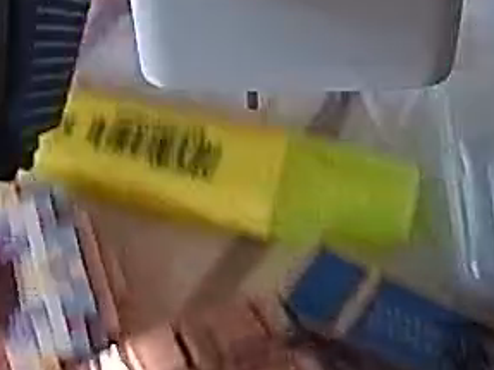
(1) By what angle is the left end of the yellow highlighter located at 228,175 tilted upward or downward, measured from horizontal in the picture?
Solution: Upward by 13 degrees
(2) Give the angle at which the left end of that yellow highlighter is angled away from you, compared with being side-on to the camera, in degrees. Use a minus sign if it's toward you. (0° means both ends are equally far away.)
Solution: 7
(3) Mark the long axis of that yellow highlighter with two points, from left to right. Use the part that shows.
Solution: 44,125 and 415,210
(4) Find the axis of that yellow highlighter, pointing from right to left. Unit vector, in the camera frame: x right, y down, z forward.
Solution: x=-0.97, y=-0.23, z=0.10
